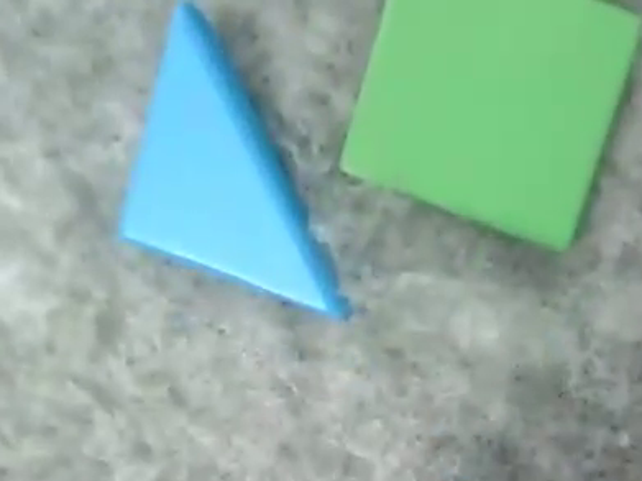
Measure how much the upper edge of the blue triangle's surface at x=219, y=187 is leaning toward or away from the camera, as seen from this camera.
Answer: 4 degrees away.
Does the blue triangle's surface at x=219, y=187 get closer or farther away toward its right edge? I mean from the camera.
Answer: Closer.
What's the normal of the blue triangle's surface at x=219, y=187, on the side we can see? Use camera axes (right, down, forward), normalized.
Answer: x=-0.22, y=0.00, z=-0.98
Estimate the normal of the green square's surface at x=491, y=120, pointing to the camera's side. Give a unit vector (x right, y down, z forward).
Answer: x=-0.21, y=0.00, z=-0.98
